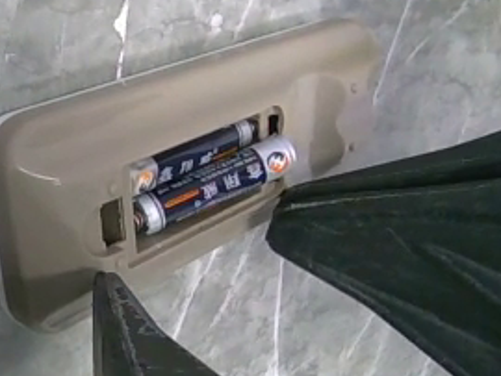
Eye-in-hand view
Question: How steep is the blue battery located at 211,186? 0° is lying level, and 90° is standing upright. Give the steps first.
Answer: Ends: left 132,221; right 294,149
Axis, right to left (right, down, forward): x=-0.68, y=0.33, z=-0.65
Up: x=0.78, y=0.21, z=-0.59
Result: 5°

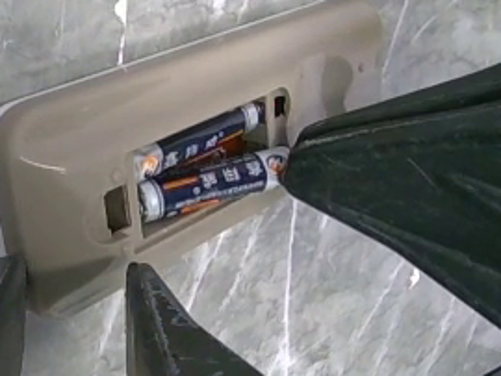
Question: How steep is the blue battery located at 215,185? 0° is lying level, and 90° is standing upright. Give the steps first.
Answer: Ends: left 140,206; right 292,162
Axis, right to left (right, down, forward): x=-0.74, y=0.23, z=-0.63
Up: x=0.77, y=0.22, z=-0.60
Result: 8°

